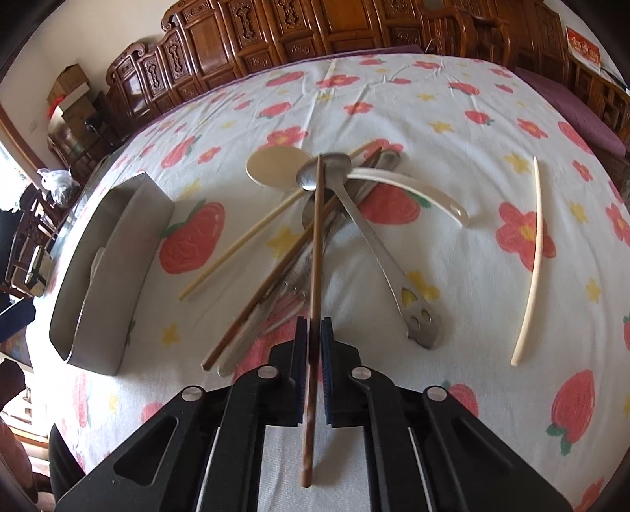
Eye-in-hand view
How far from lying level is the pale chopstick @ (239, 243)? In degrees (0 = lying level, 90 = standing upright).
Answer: 3°
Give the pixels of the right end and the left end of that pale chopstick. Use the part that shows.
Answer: (303, 190) and (179, 299)
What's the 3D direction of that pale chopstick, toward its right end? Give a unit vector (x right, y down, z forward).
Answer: (0.76, -0.64, 0.10)
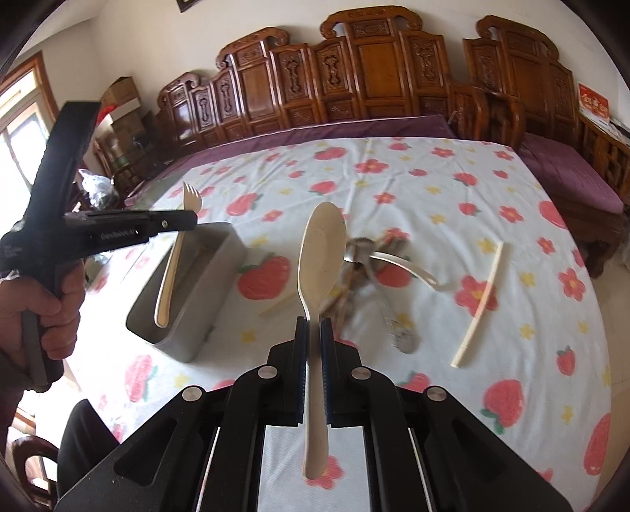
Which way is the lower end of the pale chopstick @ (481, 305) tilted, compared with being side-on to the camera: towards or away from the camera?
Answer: Towards the camera
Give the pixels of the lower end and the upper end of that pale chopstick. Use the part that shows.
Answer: (453, 367) and (502, 241)
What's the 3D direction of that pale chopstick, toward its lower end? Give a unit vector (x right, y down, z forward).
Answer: (-0.65, 0.64, -0.40)
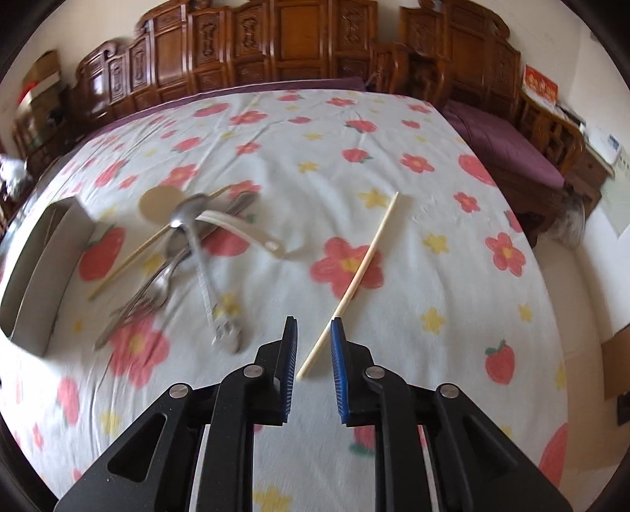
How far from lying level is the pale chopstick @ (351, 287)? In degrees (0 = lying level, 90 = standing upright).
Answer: 1°
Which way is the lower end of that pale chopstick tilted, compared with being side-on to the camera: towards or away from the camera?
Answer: Towards the camera
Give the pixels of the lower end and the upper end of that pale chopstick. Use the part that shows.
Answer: (299, 379) and (398, 192)
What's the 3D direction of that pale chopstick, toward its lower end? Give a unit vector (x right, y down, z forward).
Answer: (-0.48, 0.72, -0.50)
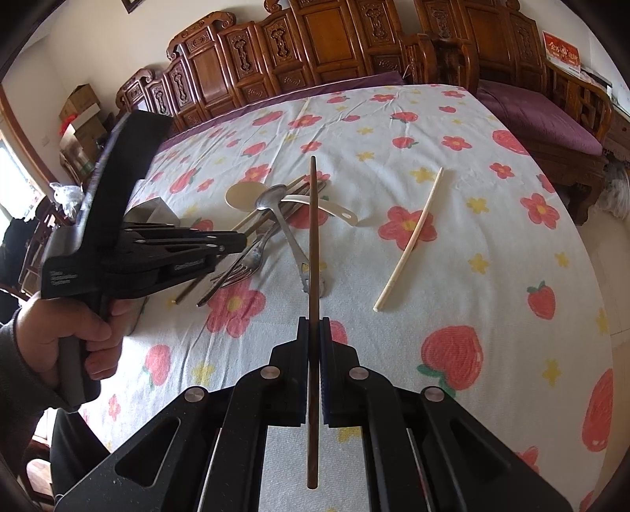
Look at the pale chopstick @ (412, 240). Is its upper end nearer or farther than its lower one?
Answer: Farther
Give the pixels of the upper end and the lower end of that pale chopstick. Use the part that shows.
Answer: (442, 167) and (376, 312)
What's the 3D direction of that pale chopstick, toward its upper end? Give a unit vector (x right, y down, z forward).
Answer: (0.54, -0.76, 0.36)
